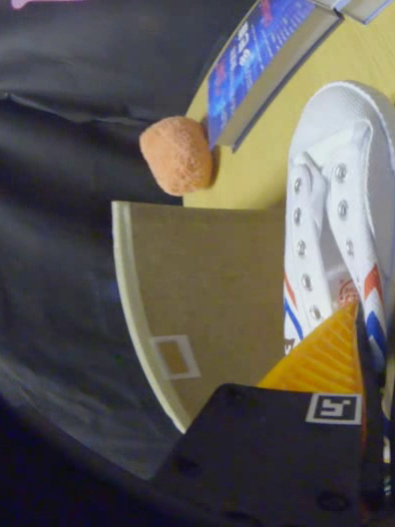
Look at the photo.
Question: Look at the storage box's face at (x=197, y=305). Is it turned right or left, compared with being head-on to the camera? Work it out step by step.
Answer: Normal (right, down, forward): x=0.29, y=-0.13, z=-0.95
Result: Right.

